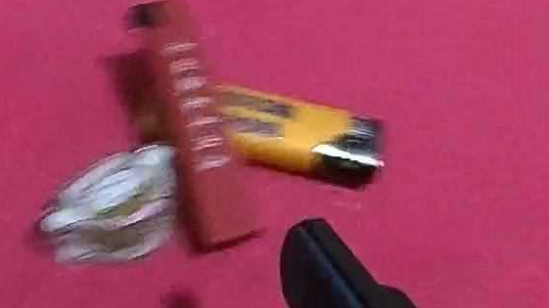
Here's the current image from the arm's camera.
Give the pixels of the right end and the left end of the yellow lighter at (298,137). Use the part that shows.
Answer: (383,161) and (212,112)
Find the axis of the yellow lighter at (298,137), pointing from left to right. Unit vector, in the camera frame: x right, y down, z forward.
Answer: x=0.95, y=0.27, z=0.17
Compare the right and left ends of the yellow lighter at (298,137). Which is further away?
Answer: right
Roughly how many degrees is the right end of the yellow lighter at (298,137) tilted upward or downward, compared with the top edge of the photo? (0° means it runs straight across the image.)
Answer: down by 16 degrees
